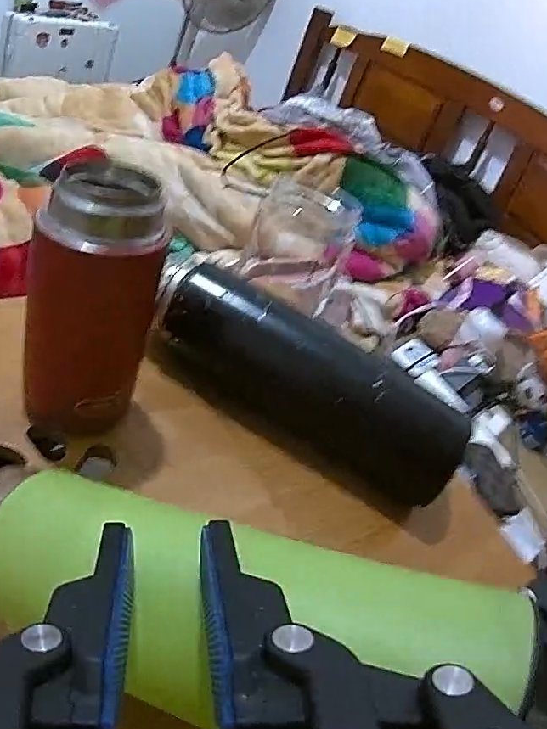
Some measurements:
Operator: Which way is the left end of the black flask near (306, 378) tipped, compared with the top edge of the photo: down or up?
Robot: up
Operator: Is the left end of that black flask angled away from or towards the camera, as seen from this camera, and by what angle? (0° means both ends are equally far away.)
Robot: 6 deg away
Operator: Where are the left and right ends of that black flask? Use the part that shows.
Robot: (152, 291) and (456, 472)
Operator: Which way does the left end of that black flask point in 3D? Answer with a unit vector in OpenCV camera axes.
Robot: (-0.85, -0.50, 0.16)
